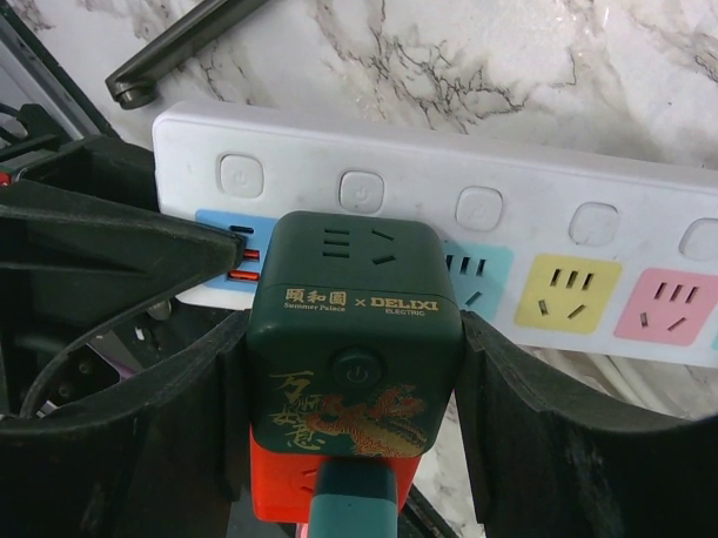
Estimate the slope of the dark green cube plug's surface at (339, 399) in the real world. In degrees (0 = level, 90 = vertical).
26°
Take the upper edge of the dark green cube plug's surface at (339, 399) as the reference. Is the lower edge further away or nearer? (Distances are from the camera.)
further away
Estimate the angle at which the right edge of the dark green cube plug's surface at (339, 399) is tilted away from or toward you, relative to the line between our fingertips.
away from me by 2°
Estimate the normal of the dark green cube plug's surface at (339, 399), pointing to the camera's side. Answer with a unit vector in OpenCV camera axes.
(0.01, 0.52, -0.85)
